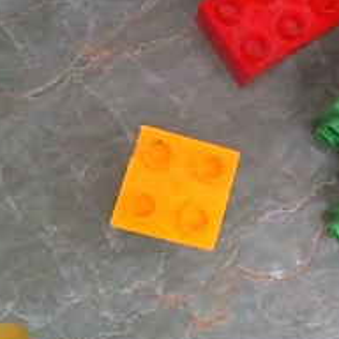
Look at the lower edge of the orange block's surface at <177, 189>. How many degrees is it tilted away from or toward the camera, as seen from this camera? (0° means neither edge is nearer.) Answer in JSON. {"direction": "toward", "degrees": 2}
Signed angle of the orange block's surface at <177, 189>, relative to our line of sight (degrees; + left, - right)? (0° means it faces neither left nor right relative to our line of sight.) -3
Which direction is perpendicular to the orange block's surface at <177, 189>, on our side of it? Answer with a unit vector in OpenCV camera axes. [0.05, -0.06, -1.00]
